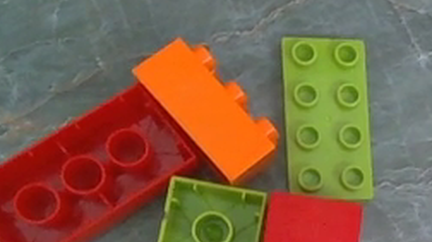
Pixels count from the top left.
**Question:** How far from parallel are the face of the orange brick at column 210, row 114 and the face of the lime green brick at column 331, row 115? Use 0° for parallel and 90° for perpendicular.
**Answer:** 2°

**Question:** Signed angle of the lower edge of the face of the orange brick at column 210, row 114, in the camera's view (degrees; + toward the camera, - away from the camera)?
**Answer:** 15

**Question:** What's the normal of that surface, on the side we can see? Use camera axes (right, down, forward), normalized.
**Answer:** [-0.04, -0.24, -0.97]

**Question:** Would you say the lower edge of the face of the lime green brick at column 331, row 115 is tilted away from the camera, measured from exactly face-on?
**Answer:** no

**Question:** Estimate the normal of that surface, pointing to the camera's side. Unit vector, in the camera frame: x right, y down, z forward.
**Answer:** [-0.07, -0.26, -0.96]

